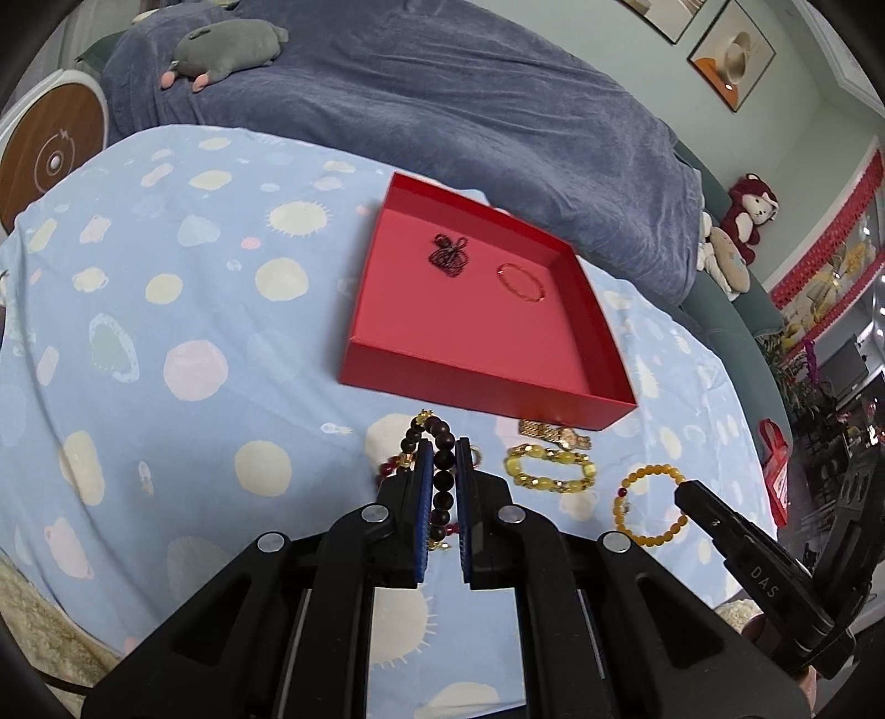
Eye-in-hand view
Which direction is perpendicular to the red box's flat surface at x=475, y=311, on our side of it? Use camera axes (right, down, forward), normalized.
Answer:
(0.39, -0.54, -0.75)
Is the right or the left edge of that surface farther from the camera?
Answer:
the right edge
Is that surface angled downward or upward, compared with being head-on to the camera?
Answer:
upward
